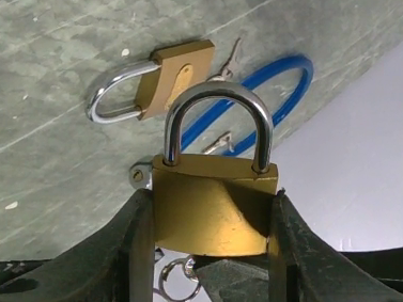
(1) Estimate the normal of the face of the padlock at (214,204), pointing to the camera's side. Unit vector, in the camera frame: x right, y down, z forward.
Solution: x=-0.05, y=0.37, z=-0.93
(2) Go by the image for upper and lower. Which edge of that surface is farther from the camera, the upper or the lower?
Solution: Lower.
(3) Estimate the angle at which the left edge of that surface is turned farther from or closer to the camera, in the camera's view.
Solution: Farther by 1°.
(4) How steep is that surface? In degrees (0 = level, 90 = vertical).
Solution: 56°.
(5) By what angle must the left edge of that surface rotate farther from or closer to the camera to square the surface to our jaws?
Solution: Turn it farther from the camera by 2°.
